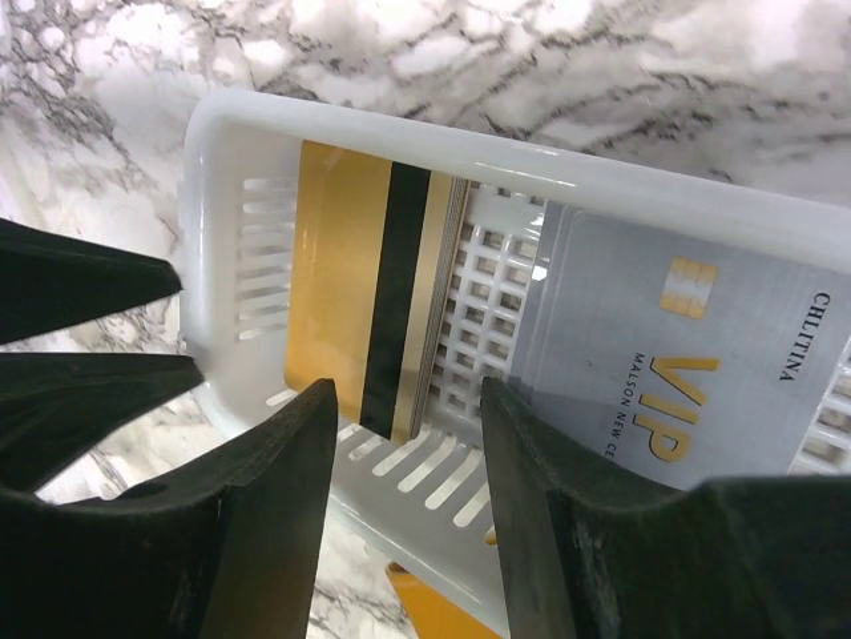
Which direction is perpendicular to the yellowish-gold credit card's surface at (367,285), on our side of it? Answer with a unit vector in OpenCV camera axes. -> [-0.52, 0.23, -0.82]
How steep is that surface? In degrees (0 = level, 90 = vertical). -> 2°.
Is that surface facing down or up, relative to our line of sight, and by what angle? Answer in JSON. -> {"direction": "down", "degrees": 13}
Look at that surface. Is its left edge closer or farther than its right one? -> Farther.
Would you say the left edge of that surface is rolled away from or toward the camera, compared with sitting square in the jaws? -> Away.
